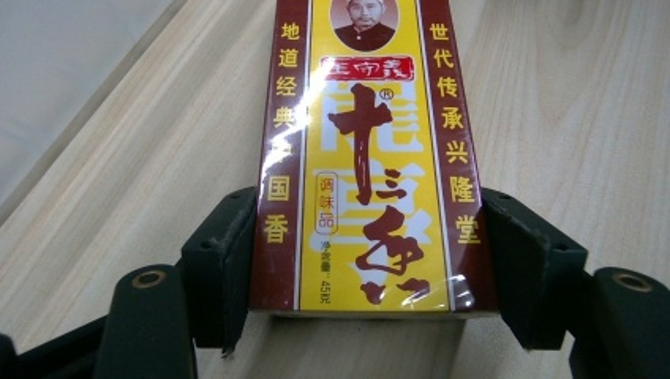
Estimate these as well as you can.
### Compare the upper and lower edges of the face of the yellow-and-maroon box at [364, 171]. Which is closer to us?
Lower.

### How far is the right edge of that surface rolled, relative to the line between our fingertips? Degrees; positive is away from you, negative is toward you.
0

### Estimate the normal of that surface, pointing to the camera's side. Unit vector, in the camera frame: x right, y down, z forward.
(-0.01, -0.34, -0.94)

